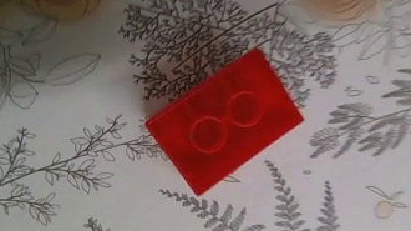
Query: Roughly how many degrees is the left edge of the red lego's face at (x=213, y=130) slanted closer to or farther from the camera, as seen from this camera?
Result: Closer to the camera by 7 deg
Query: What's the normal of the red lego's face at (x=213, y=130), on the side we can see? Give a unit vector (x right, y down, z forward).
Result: [0.11, 0.05, -0.99]
